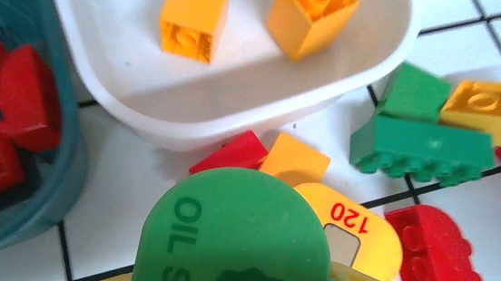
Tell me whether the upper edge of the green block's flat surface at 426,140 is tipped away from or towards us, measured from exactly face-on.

away from us

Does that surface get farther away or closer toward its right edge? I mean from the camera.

farther away

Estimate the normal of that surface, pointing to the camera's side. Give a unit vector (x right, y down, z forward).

x=0.15, y=-0.30, z=-0.94

